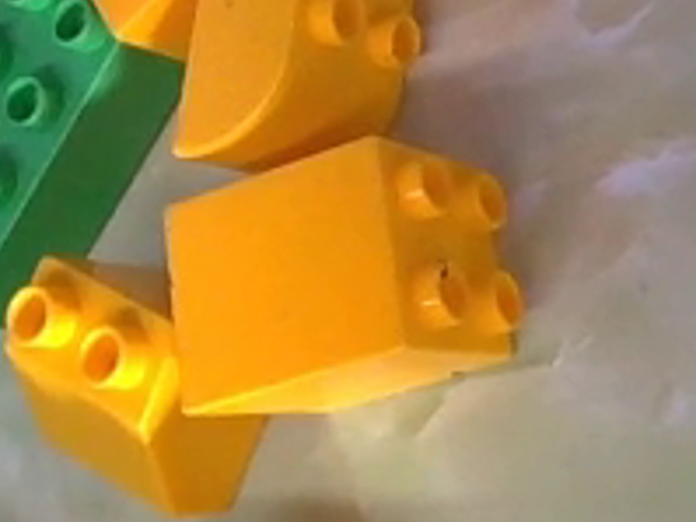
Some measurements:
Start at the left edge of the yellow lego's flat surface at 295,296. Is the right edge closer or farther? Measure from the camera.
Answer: Closer.
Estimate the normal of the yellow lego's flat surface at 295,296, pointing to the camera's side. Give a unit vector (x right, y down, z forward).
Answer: x=-0.56, y=-0.10, z=-0.82
